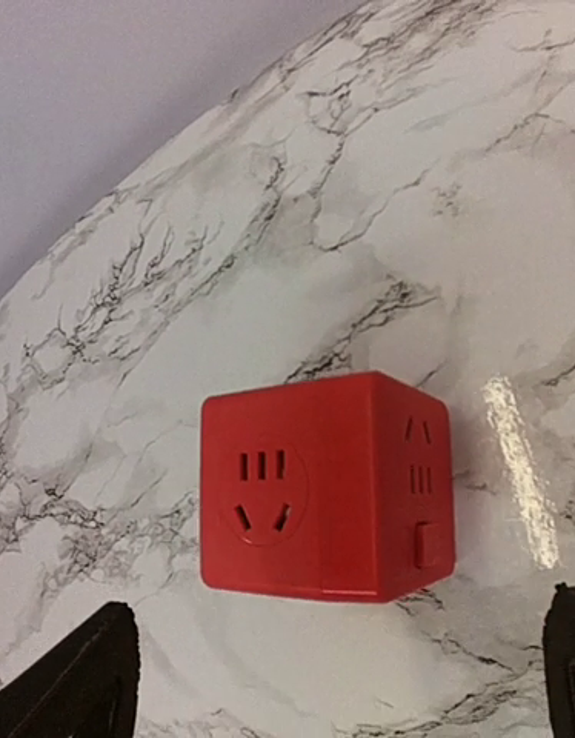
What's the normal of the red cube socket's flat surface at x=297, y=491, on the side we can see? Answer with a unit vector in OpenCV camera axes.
(-0.57, -0.21, -0.80)
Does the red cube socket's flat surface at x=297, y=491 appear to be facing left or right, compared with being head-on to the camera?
Left.
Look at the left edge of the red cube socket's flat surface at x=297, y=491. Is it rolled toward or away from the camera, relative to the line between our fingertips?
Away from the camera.
